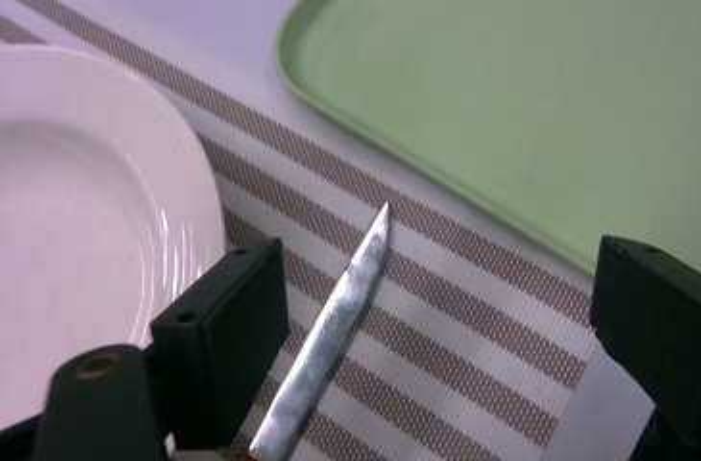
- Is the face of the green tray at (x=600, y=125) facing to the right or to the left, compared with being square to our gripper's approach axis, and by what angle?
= 8 degrees to the left
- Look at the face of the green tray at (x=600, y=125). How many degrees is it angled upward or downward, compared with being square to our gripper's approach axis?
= 35 degrees upward
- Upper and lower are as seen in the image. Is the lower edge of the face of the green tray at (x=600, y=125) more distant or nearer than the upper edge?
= Nearer
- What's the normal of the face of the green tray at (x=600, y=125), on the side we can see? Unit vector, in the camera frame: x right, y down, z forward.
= [-0.24, -0.29, -0.93]
